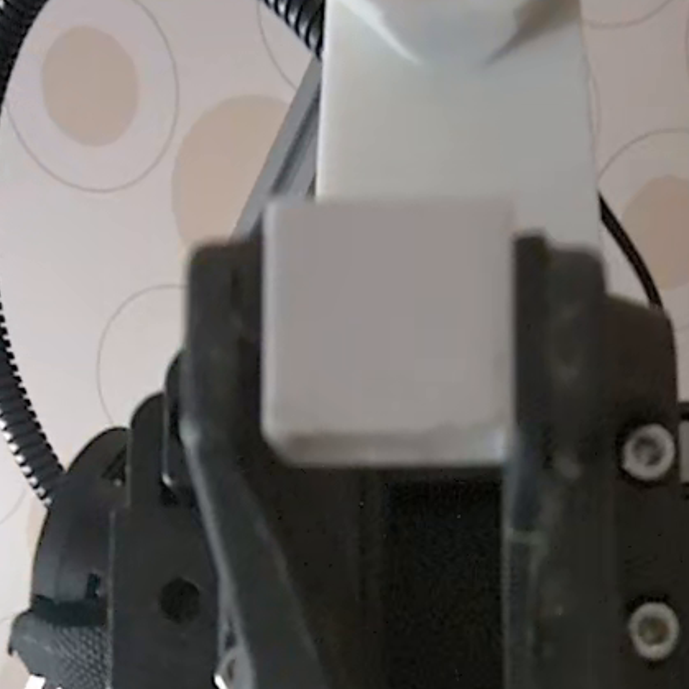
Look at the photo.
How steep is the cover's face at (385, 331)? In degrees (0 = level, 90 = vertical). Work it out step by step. Normal (right, down, forward): x=-0.12, y=-0.32, z=-0.94
Up: x=-0.86, y=-0.49, z=0.12
Result: 82°
